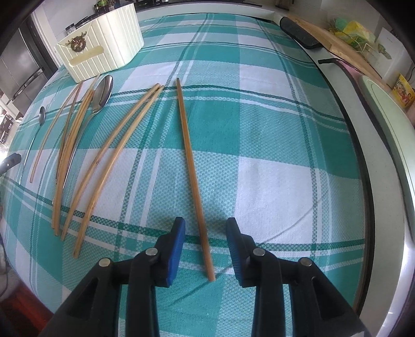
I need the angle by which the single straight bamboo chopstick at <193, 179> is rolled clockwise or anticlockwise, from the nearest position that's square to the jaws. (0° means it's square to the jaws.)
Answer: 13 deg anticlockwise
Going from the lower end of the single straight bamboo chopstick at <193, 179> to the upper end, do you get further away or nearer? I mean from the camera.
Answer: further away
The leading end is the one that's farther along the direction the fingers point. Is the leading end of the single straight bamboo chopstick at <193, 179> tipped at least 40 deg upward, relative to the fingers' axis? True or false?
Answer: true
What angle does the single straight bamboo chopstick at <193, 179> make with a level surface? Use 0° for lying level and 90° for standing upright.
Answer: 0 deg
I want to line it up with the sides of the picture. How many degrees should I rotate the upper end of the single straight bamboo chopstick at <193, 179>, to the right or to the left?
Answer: turn it 10 deg right
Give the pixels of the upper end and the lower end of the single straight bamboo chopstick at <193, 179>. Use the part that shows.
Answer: <177, 77> and <212, 281>
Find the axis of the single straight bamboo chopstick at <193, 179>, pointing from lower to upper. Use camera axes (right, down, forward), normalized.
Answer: (-0.19, -0.90, 0.39)
